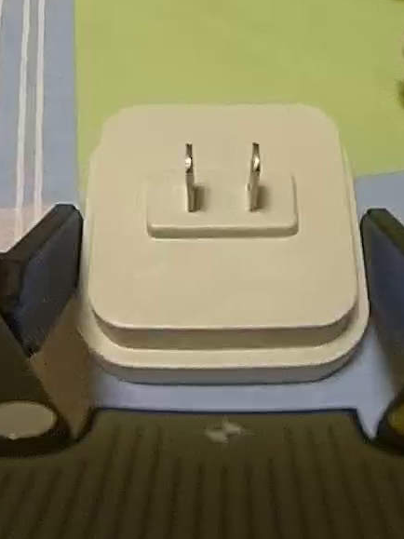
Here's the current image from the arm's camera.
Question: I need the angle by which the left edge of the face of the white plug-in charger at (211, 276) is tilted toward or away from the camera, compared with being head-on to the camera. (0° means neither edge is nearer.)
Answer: 1° away

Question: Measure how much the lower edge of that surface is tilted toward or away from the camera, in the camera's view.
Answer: 21° toward

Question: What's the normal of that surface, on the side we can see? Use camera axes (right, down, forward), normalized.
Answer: [-0.03, -0.37, -0.93]

